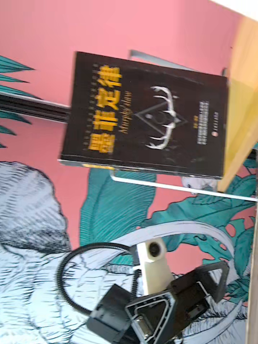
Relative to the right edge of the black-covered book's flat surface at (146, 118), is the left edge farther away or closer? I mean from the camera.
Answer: farther away
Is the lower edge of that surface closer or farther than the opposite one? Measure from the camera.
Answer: closer
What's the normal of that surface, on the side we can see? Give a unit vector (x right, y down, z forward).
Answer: [-0.32, -0.27, -0.91]
